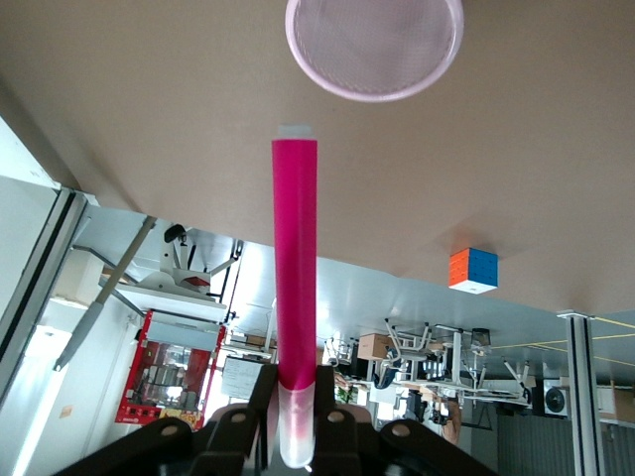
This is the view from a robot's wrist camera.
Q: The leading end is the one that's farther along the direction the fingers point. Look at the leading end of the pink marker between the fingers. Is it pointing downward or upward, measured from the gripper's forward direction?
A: down
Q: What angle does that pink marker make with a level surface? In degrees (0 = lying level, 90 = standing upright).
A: 46 degrees
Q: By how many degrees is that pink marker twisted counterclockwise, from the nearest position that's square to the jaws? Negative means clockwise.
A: -3
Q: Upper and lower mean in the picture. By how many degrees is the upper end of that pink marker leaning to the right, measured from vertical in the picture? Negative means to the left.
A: 0
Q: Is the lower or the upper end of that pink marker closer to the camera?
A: upper
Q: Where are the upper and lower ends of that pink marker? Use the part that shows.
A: <295, 138> and <296, 467>
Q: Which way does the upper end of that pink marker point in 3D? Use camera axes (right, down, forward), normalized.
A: x=0.02, y=-0.93, z=-0.38
